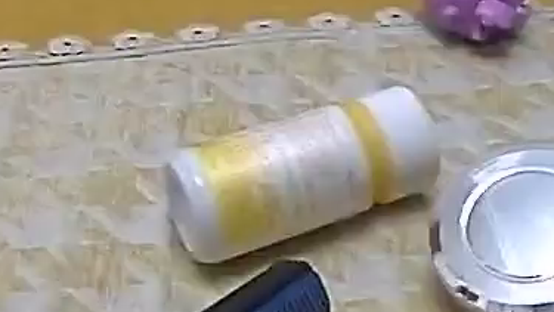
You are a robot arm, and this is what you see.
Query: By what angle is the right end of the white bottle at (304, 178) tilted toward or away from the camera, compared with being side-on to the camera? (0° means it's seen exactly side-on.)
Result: 19° away
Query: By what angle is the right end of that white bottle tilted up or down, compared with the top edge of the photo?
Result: 21° up
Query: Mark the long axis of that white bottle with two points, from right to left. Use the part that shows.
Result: (437, 127) and (172, 228)
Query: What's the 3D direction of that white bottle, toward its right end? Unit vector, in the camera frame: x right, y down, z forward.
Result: [0.90, -0.33, 0.30]
